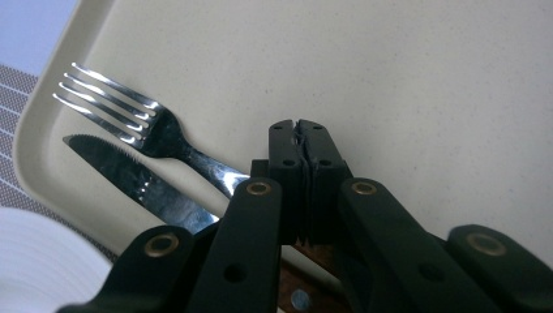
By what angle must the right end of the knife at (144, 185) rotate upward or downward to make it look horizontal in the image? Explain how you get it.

Ends: right (210, 230); left (68, 133)
Result: Turn it 34 degrees up.

